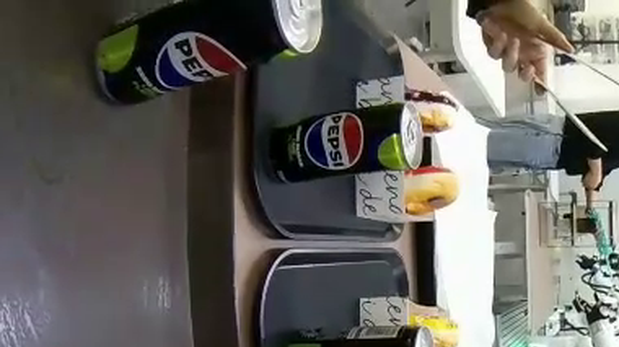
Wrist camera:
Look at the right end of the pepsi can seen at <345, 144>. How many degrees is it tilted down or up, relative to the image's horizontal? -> 10° up
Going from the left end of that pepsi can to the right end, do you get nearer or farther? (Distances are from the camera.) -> Nearer
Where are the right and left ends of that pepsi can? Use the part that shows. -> <422, 132> and <270, 159>
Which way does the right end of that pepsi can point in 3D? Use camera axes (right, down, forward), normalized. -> [0.87, -0.14, -0.48]
